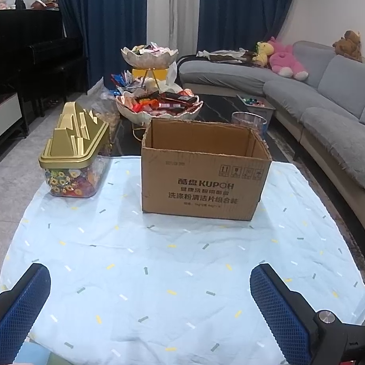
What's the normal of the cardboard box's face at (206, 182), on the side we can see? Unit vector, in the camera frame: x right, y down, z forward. x=-0.03, y=0.60, z=-0.80
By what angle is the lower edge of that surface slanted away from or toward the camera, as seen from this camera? 37° away from the camera
